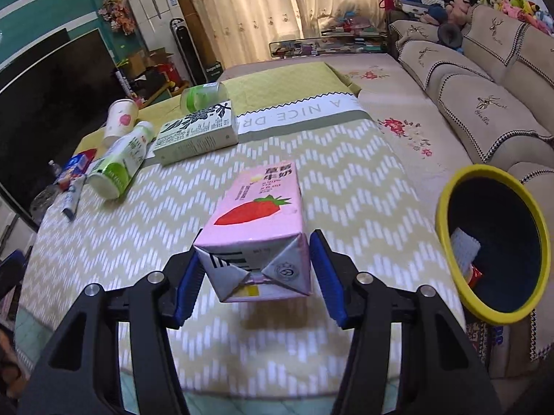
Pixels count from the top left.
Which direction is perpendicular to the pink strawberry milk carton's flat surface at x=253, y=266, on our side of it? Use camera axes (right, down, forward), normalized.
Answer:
x=-0.05, y=0.40, z=-0.91
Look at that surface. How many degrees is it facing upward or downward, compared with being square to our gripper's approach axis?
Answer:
2 deg down.
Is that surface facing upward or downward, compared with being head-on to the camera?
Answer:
Down.
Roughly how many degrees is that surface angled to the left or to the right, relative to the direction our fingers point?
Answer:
7 deg left.
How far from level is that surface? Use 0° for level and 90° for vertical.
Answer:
59 deg.
